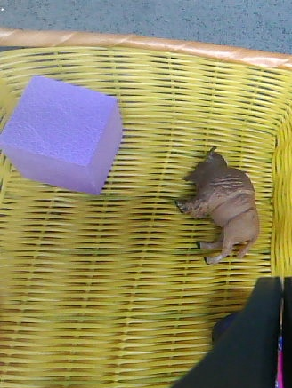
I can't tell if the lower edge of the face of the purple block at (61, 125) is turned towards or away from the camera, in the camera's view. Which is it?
towards

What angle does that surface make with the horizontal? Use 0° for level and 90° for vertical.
5 degrees

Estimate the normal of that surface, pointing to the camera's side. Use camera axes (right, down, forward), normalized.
x=-0.03, y=-0.39, z=-0.92

